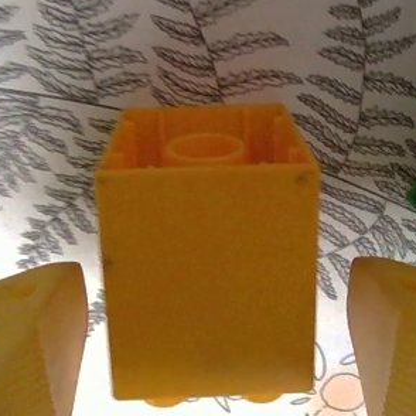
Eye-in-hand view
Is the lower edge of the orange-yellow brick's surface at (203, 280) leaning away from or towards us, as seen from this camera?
Away.
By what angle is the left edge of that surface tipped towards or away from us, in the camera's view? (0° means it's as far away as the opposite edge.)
0 degrees.
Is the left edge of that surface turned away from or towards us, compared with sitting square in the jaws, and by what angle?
0 degrees.
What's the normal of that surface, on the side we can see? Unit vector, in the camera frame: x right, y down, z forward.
[0.00, 0.40, -0.92]
